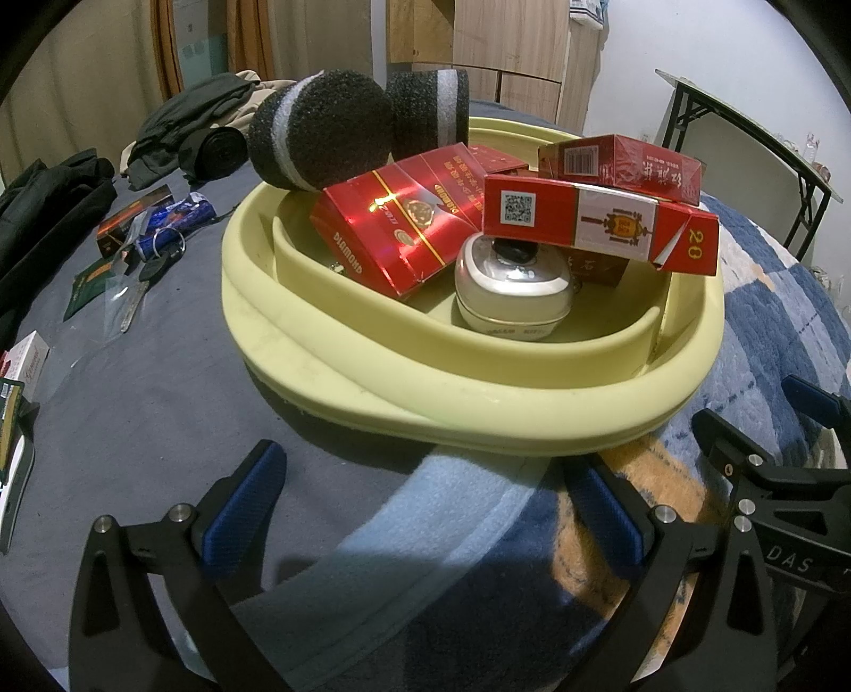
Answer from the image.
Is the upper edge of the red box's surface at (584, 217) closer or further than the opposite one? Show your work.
Normal (right, down, forward): (-0.32, 0.57, -0.76)
Result: Closer.

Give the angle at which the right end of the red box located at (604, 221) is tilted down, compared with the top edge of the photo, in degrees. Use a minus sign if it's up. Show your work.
Ends: right (718, 254); left (483, 202)
Result: 13

